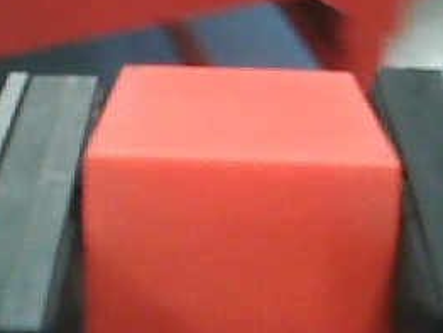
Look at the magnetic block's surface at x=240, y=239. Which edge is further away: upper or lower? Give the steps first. Normal (right, down, forward): x=-0.02, y=0.47, z=-0.88
Result: lower
